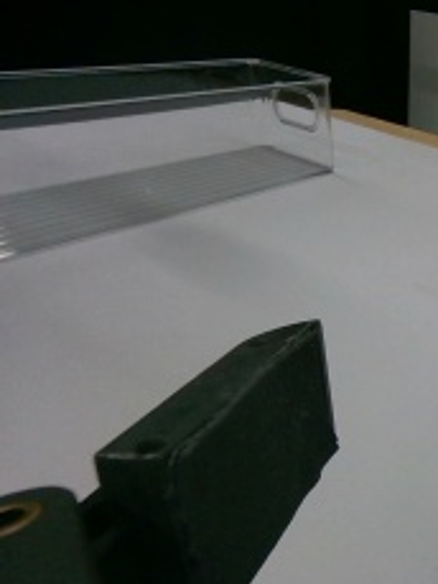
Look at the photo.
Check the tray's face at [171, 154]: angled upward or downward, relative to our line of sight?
Downward.

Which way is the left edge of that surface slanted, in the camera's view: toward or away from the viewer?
Toward the viewer.

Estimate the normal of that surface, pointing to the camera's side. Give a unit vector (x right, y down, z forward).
[0.52, 0.40, -0.76]

